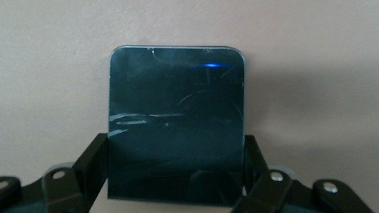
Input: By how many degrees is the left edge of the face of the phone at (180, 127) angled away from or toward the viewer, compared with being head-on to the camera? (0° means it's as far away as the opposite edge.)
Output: Away from the viewer by 7°.
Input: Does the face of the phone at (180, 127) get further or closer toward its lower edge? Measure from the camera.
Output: Further.
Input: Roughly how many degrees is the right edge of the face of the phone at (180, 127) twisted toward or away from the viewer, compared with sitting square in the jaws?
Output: Toward the viewer by 4°.
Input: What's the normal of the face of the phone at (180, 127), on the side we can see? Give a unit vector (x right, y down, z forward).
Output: x=-0.08, y=0.15, z=-0.99
